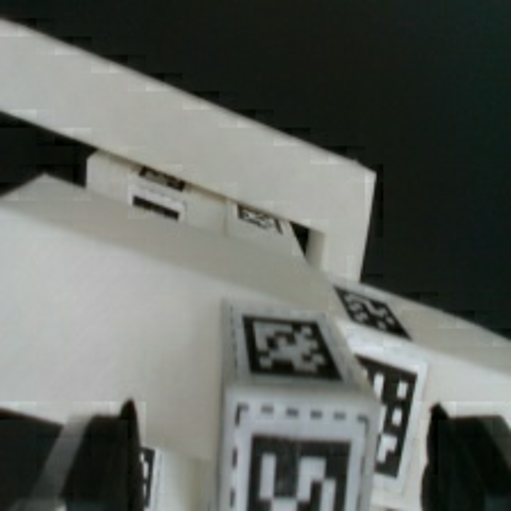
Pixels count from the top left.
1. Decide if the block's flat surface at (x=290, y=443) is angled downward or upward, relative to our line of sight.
Down.
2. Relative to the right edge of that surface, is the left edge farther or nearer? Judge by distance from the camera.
Nearer.
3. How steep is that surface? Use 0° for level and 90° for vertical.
1 degree.
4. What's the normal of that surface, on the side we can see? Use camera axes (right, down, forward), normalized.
(0.08, 0.21, -0.97)
